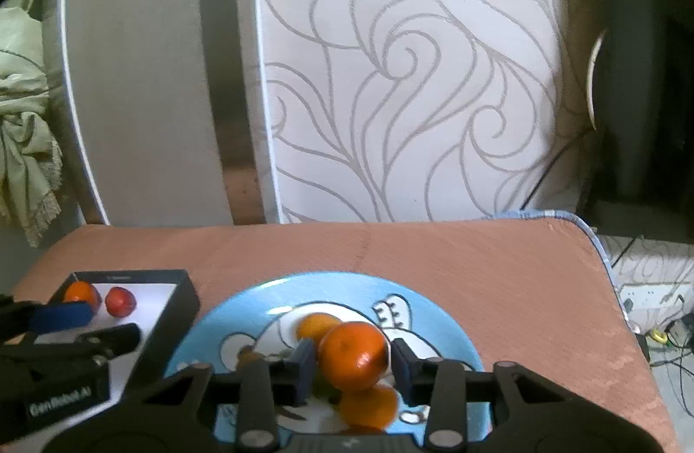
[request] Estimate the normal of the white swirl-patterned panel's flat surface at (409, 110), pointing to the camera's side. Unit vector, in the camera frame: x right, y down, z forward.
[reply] (-0.07, 0.50, -0.86)
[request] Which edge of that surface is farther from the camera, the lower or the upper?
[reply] lower
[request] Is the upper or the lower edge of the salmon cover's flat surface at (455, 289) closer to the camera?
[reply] lower
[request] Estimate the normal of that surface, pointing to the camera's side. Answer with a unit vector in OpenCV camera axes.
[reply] (-0.03, -0.87, -0.49)
